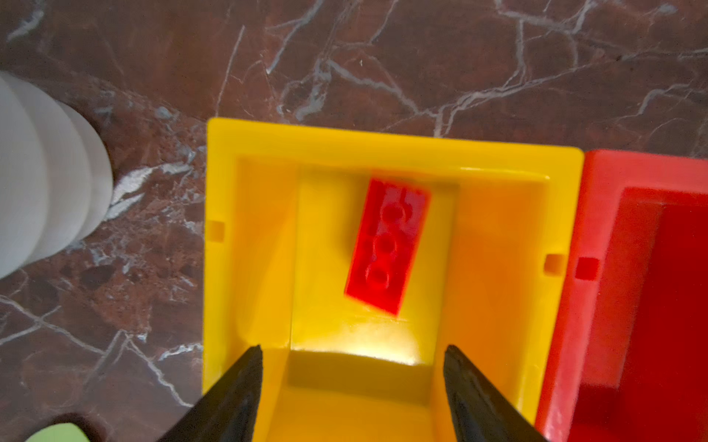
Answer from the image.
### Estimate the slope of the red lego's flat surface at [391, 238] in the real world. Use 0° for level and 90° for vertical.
7°

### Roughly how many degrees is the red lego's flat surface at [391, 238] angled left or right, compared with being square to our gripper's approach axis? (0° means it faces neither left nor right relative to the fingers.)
11° left

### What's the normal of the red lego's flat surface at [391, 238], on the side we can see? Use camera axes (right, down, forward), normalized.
(-0.15, 0.06, -0.99)

